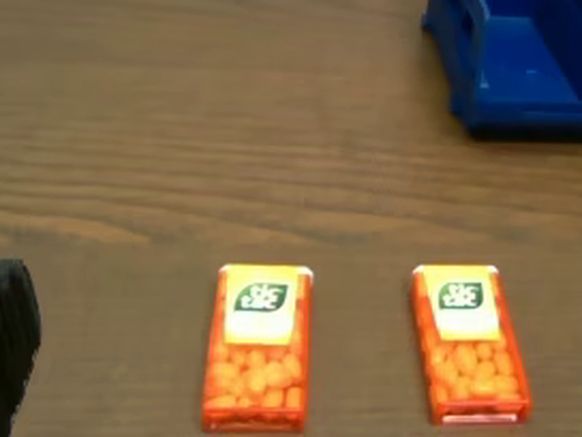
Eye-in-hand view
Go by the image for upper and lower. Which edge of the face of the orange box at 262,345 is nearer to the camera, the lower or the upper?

lower

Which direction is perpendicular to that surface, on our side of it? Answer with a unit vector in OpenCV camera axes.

[0.02, -0.67, -0.74]

